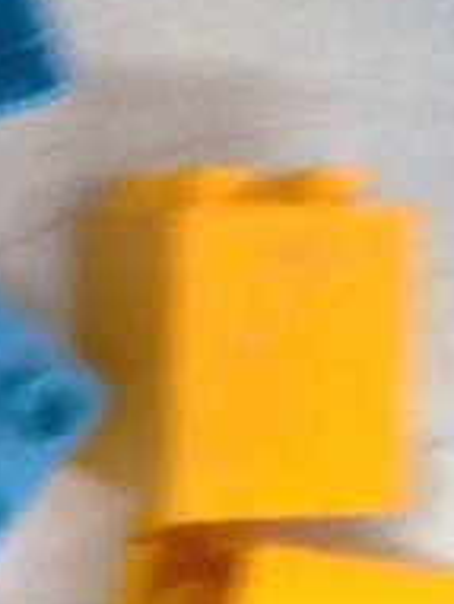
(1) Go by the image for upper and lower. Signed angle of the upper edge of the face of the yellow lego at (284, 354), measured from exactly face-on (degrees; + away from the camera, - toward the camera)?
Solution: -6
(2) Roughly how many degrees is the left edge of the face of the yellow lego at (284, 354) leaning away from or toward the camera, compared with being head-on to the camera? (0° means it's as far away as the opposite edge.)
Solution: 32 degrees toward the camera.
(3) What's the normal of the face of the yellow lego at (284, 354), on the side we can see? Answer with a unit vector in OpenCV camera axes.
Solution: x=0.50, y=0.05, z=-0.86
